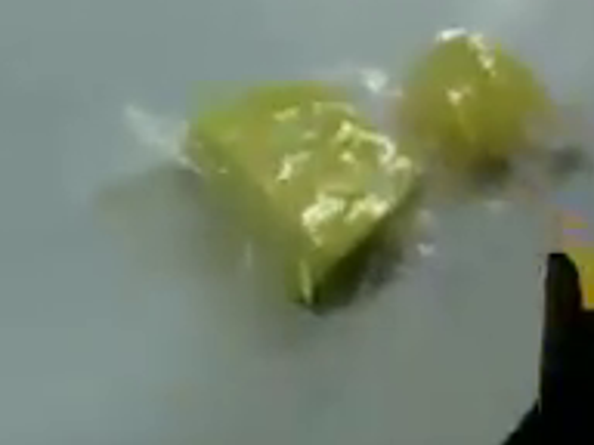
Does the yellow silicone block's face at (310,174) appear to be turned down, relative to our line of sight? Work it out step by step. Normal (right, down, forward): (0.31, -0.60, -0.74)
Result: no
